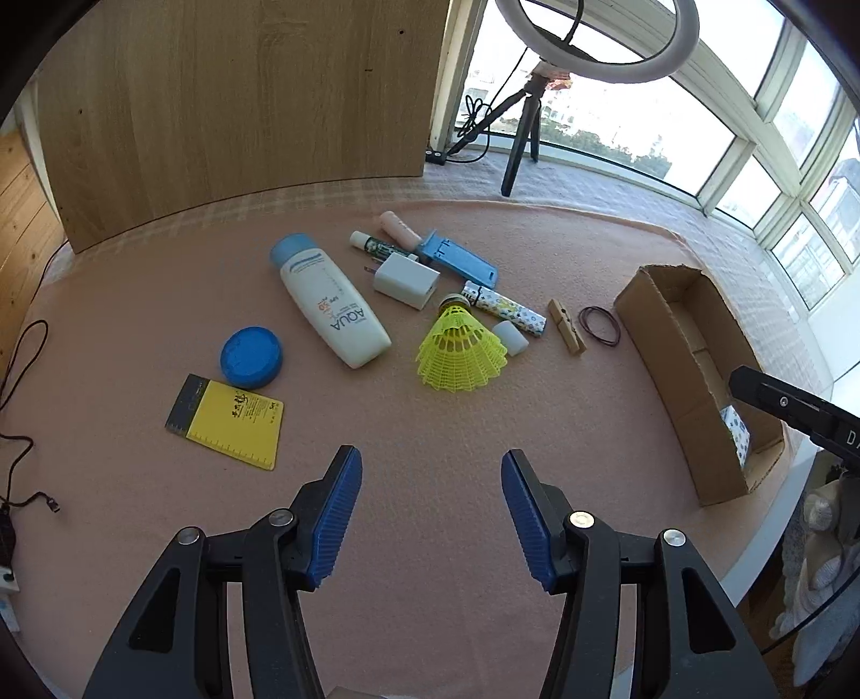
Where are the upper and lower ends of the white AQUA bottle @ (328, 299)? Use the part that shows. (281, 238) and (375, 359)
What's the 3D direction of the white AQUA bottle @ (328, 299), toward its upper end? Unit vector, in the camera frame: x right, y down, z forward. [-0.64, -0.73, 0.24]
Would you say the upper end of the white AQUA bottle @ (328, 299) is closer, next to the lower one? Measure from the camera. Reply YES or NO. NO
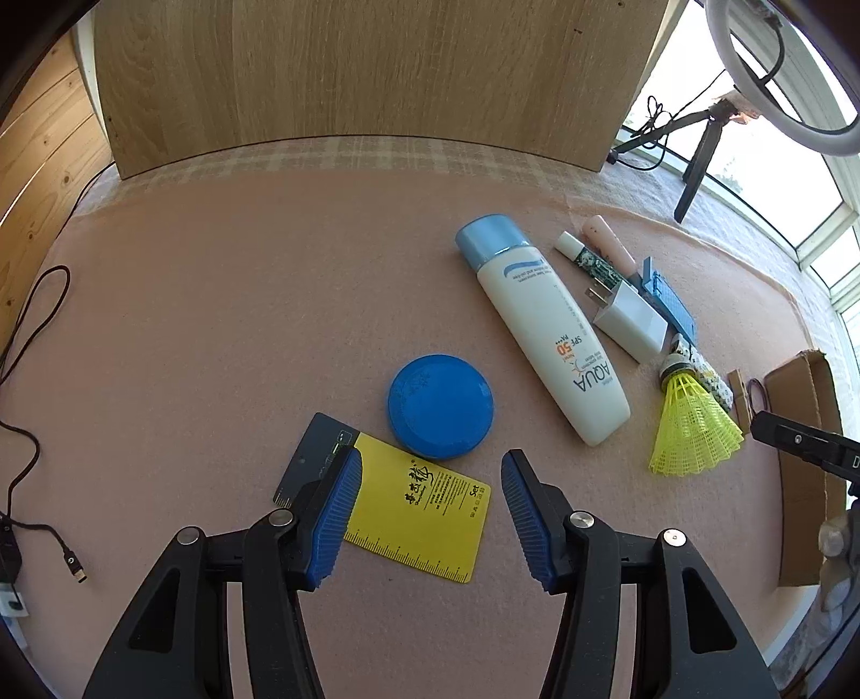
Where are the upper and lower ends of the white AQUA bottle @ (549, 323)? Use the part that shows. (475, 218) and (612, 435)
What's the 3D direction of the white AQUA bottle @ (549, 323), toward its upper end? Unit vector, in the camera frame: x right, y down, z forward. [-0.46, -0.84, 0.27]
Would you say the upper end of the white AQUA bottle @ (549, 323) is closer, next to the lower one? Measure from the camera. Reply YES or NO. NO
